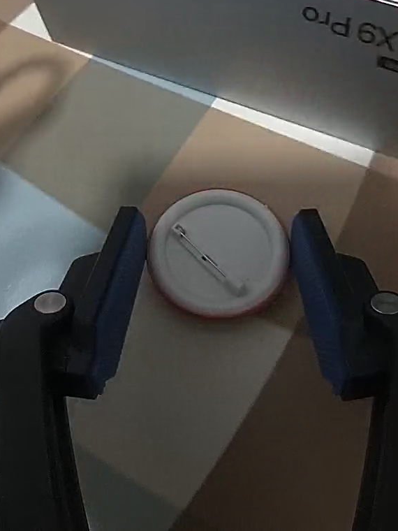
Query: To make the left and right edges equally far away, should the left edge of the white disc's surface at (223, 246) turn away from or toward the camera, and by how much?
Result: Turn it 2° toward the camera
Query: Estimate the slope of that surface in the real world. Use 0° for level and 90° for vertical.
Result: 3°
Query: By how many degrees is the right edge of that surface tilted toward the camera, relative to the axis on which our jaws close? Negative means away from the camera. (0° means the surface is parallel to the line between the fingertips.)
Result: 3
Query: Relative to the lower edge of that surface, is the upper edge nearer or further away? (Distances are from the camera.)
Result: Further away
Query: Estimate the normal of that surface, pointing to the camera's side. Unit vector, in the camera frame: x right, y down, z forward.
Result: (-0.08, -0.28, -0.96)
